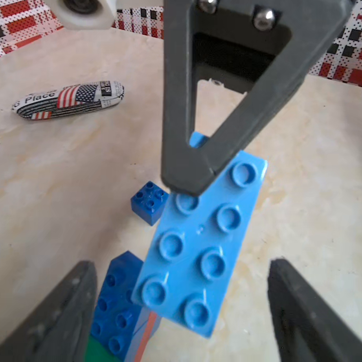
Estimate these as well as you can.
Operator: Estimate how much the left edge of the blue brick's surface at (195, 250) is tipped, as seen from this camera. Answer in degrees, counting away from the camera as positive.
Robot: 3
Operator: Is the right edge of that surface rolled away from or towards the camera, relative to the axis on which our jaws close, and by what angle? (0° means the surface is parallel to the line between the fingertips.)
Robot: 6 degrees towards.
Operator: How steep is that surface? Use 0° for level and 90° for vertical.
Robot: 42 degrees.
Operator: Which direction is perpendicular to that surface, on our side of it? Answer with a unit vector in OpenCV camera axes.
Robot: x=-0.10, y=0.03, z=-0.99
